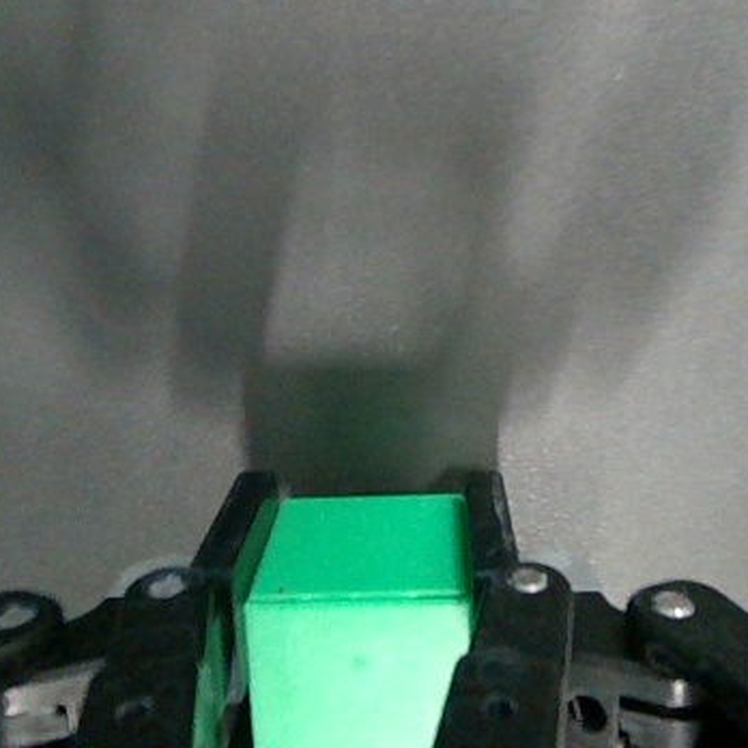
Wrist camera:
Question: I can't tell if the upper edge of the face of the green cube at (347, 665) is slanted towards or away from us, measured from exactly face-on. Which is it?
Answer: Towards.

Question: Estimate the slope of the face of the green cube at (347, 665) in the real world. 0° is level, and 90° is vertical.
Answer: 9°.

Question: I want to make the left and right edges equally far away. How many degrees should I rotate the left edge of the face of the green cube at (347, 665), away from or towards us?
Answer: Turn it 3° towards us.

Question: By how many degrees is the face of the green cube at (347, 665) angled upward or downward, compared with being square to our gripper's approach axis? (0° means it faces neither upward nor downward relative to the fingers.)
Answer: 3° down.

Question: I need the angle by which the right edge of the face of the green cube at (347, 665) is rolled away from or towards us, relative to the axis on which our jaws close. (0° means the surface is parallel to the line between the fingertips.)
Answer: 2° away.

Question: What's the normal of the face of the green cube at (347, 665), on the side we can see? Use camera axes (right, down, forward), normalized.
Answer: x=-0.02, y=0.30, z=-0.95

